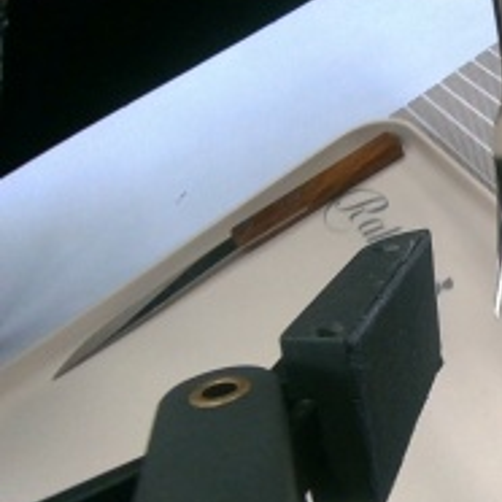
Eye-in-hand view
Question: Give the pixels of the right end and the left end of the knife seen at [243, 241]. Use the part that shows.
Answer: [397, 137] and [49, 371]

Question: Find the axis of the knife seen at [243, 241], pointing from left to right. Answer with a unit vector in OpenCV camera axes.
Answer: (0.77, -0.59, -0.25)

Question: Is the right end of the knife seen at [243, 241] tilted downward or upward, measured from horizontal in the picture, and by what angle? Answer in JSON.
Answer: {"direction": "up", "degrees": 34}

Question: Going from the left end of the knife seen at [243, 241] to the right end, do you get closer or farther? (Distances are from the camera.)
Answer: closer

